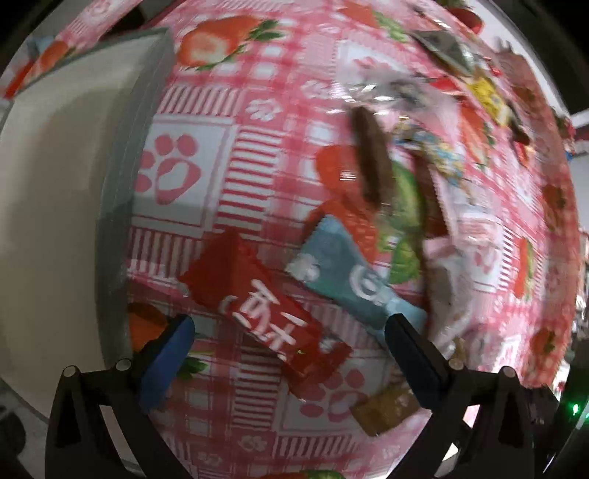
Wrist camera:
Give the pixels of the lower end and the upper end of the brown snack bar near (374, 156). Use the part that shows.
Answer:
(382, 207) and (362, 105)
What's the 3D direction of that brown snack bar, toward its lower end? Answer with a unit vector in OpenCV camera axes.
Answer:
x=0.07, y=0.99, z=-0.09
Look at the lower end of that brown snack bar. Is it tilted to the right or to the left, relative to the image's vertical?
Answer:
Right.
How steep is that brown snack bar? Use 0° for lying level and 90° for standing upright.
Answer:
2 degrees.
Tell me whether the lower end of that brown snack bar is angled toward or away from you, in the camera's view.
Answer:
Toward.
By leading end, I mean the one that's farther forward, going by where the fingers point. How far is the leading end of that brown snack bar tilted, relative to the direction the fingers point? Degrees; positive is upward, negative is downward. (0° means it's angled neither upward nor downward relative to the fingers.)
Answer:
73
